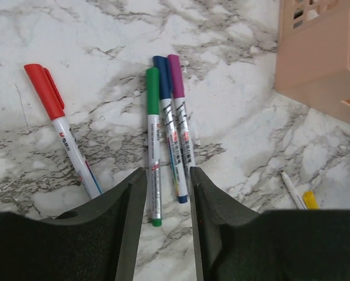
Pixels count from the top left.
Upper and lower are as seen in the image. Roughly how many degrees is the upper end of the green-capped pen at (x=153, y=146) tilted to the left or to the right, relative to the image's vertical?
left by 2°
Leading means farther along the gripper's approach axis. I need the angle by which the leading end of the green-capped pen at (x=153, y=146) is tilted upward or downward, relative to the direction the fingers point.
up by 39°
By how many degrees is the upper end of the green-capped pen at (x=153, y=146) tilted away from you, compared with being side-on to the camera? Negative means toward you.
1
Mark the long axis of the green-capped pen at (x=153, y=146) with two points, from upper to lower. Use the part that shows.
(x=151, y=67) and (x=156, y=226)
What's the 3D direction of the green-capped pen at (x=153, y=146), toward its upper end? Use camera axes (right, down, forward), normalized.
[-0.04, -1.00, 0.03]
